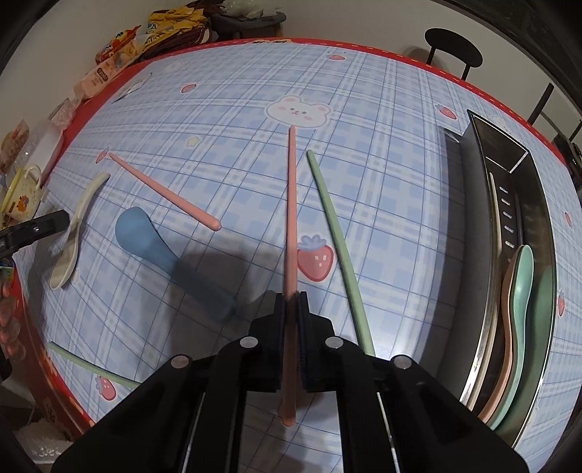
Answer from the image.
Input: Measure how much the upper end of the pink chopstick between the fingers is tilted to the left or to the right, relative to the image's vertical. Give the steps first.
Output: Ends: upper <292, 126>; lower <289, 426>
Result: right by 1 deg
